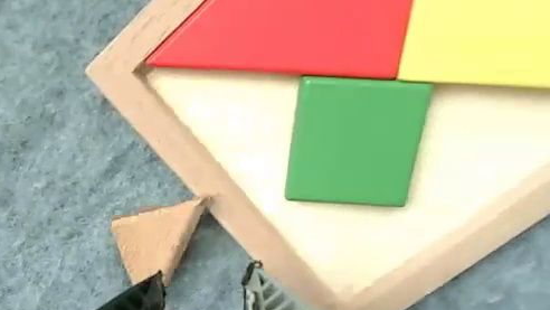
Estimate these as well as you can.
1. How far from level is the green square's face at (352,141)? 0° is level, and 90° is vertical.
2 deg
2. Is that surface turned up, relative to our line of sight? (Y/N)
N
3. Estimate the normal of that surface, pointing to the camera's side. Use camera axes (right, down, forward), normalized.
(0.06, 0.25, -0.97)
